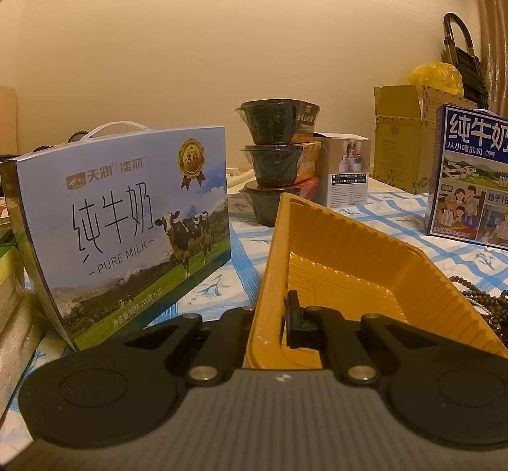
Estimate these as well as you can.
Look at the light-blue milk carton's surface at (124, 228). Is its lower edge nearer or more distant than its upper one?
more distant

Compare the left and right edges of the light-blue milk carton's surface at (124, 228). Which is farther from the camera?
the right edge

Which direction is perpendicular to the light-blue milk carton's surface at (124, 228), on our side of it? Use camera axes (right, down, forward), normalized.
(0.87, 0.17, -0.46)

